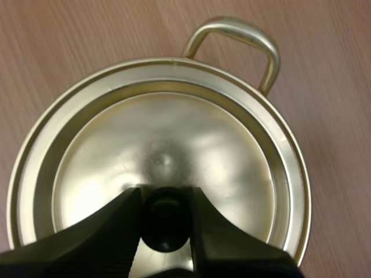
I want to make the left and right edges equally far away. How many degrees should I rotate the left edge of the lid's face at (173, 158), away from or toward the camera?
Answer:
Turn it toward the camera by 3 degrees.
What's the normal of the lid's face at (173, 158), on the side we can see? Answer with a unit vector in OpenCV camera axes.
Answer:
x=0.00, y=0.05, z=-1.00
